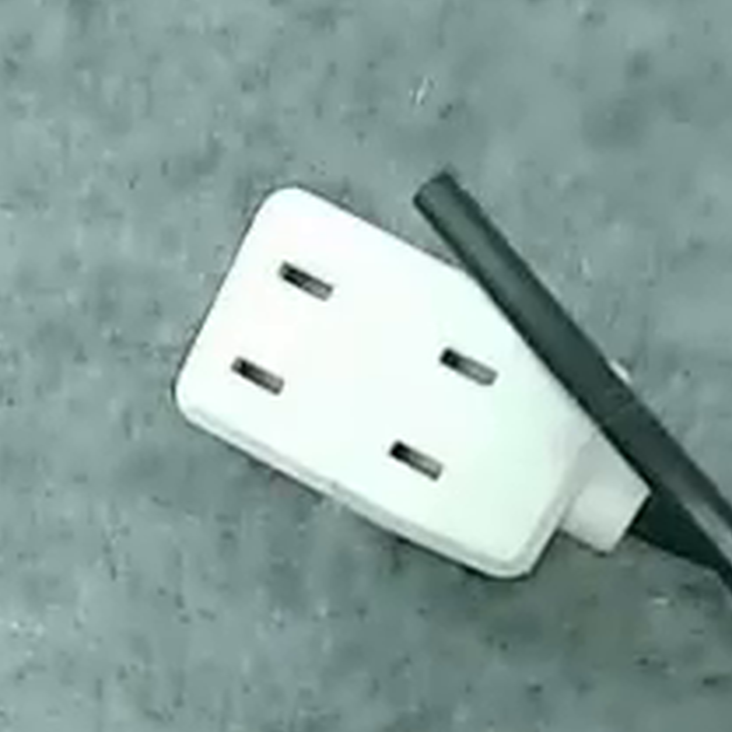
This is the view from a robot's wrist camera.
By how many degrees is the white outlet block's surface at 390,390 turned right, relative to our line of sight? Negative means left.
-4
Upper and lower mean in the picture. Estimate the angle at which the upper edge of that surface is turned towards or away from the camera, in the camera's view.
5° away from the camera
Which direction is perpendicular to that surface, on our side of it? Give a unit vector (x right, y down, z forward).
x=-0.09, y=-0.10, z=-0.99
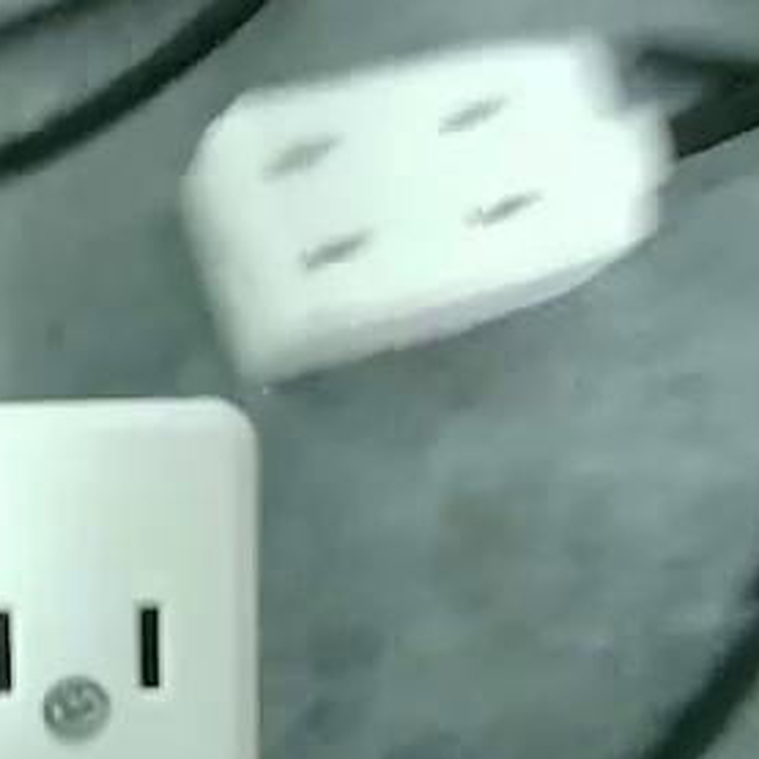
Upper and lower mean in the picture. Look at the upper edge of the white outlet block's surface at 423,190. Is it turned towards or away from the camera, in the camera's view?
away from the camera
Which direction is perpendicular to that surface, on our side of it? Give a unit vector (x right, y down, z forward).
x=0.28, y=-0.30, z=-0.91
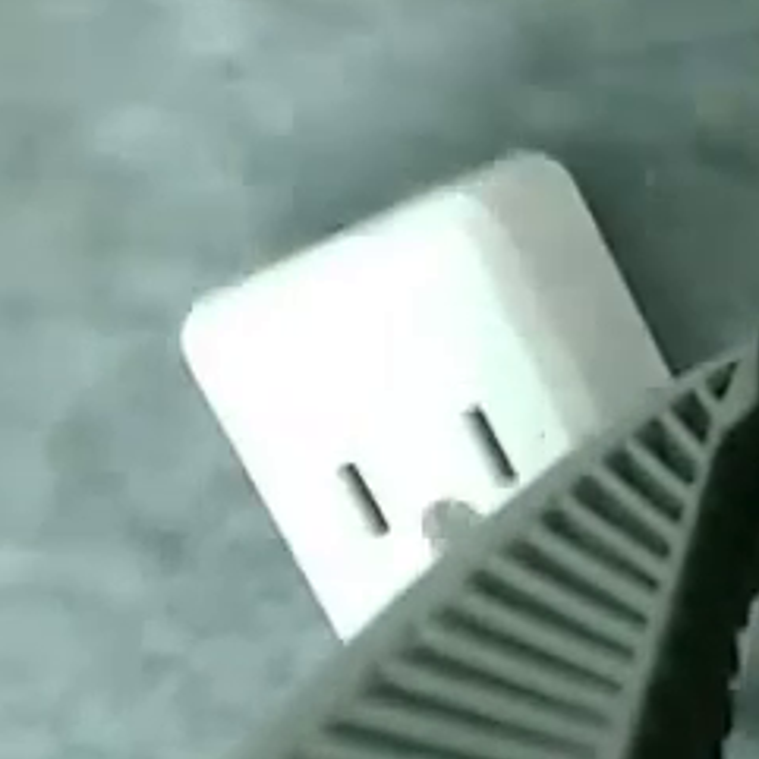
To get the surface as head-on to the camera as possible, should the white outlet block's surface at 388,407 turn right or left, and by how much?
turn it 28° right
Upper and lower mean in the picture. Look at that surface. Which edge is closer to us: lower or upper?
the upper edge
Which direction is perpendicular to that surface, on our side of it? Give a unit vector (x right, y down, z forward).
x=-0.45, y=0.34, z=-0.83
